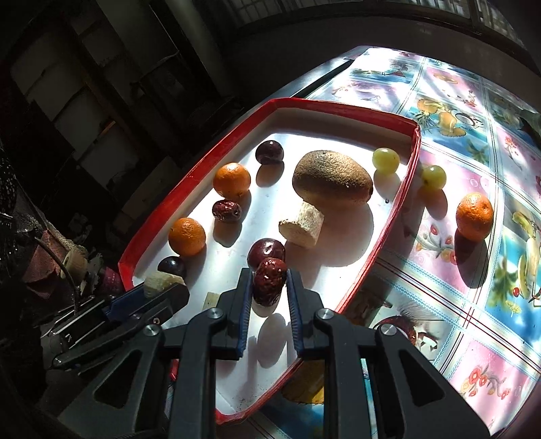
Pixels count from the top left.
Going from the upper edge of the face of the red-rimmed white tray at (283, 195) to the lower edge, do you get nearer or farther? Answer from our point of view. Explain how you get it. Normal (right, down, forward): x=-0.34, y=-0.52, z=-0.78
Result: nearer
